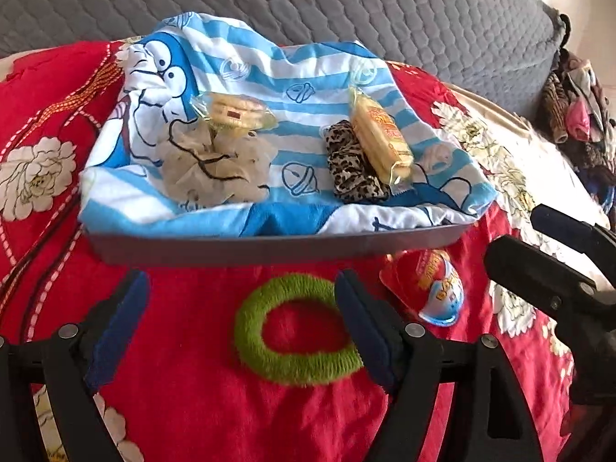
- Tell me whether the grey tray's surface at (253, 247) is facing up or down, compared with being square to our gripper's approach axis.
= down
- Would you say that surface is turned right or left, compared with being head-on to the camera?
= right
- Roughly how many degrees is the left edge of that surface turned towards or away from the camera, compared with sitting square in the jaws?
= 5° towards
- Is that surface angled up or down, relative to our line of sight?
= down
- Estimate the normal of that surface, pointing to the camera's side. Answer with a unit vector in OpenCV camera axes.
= [0.21, 0.84, -0.50]
